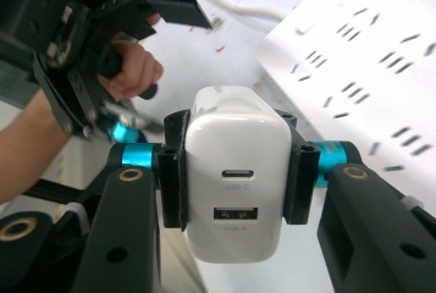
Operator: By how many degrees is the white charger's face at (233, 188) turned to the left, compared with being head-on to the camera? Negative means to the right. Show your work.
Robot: Normal (right, down, forward): [0.02, 0.34, -0.94]
Result: -5
